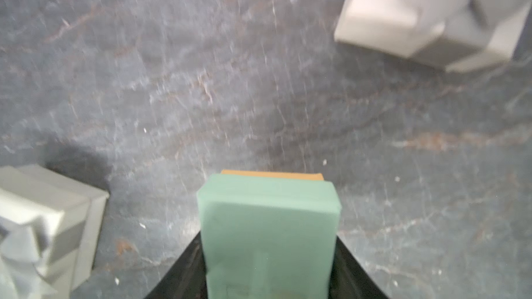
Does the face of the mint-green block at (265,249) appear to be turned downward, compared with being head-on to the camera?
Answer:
Yes
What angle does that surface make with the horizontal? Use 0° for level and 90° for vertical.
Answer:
7 deg
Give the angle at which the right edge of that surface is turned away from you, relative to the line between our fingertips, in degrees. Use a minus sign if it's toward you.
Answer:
-6
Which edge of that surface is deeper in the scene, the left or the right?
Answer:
The left edge
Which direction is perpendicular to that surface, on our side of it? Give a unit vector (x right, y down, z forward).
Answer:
x=-0.12, y=0.29, z=-0.95
